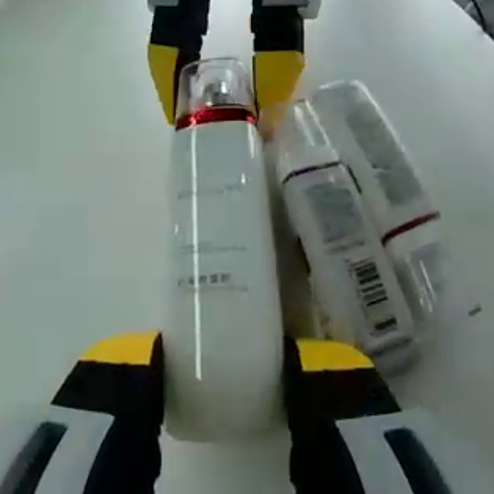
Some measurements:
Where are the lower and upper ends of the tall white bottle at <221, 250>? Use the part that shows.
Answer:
<231, 439> and <214, 59>
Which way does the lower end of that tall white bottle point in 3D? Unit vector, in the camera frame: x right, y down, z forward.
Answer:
[0.08, 0.93, -0.36]
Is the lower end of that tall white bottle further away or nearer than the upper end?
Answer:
nearer
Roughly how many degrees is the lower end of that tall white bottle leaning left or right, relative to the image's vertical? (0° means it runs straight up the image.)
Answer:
right by 3 deg
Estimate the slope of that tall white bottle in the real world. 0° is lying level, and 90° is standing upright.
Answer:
1 deg
